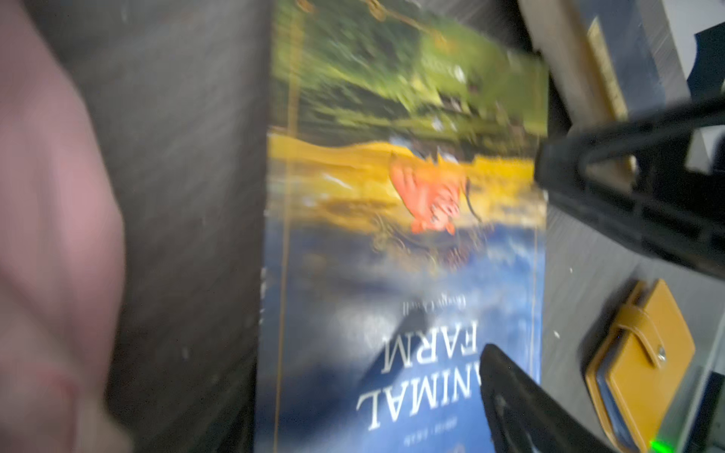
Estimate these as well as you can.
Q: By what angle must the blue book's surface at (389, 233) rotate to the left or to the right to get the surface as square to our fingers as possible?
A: turn it to the left by 28°
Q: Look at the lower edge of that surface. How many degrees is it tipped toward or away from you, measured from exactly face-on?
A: away from me by 3°
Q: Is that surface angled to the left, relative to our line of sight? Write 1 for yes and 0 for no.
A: 0
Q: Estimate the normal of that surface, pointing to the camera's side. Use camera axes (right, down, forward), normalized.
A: x=0.41, y=0.02, z=-0.91
